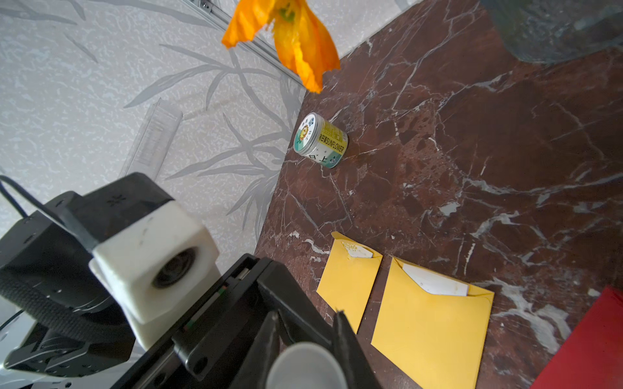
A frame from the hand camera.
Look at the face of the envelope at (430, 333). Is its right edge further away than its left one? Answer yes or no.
no
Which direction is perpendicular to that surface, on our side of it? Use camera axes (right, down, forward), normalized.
x=-0.80, y=-0.30, z=-0.51
